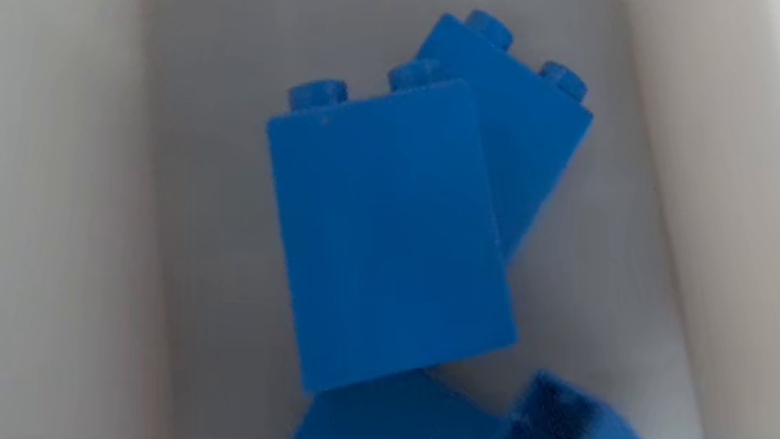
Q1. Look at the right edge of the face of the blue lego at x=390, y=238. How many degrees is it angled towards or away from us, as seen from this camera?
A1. 3 deg towards us.

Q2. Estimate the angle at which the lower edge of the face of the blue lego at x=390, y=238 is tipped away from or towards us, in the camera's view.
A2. 4 deg towards us.

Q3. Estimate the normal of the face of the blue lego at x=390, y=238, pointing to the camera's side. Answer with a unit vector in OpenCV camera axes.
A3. [-0.05, -0.08, -1.00]

